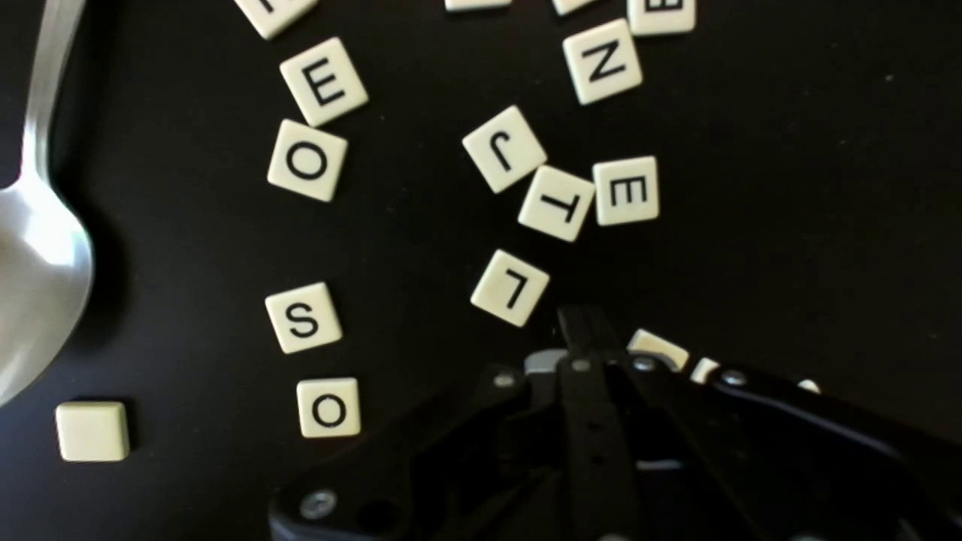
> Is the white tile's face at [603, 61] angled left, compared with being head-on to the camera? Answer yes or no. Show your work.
Normal (right, down, forward): x=0.07, y=0.23, z=-0.97
Result: No
